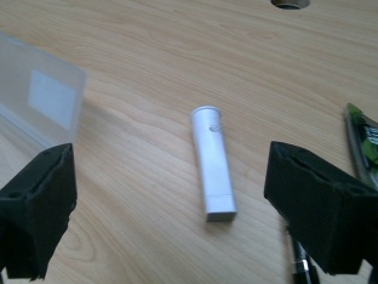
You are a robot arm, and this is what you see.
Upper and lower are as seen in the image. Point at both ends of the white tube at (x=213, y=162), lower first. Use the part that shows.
(x=224, y=221) and (x=202, y=106)

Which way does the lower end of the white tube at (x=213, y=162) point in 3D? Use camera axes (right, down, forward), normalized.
[0.11, 0.81, -0.57]

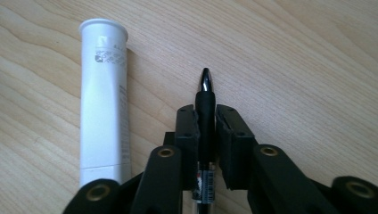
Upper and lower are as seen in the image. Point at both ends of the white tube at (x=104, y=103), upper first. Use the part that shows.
(x=106, y=19) and (x=103, y=186)

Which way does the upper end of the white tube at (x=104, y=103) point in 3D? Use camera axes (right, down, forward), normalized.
[-0.08, -0.98, 0.21]

